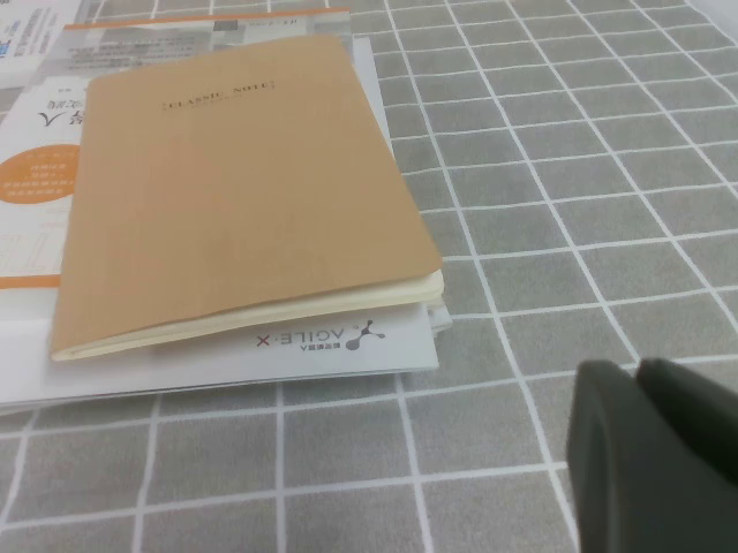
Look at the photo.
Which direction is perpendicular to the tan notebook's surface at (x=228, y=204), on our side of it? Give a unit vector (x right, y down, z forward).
[-0.09, -0.72, -0.69]

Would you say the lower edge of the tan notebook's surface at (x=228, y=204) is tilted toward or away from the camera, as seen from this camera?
Toward

